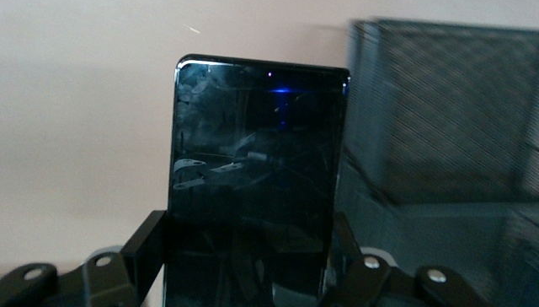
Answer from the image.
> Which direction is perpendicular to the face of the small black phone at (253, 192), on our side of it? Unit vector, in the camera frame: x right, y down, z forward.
[-0.05, 0.26, -0.96]
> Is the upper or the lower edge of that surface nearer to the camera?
The upper edge
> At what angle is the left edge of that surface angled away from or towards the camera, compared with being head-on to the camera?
Away from the camera by 6 degrees
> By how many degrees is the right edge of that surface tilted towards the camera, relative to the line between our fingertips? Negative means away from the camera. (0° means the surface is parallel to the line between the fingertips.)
3
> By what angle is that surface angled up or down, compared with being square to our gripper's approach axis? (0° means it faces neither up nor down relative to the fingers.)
0 degrees
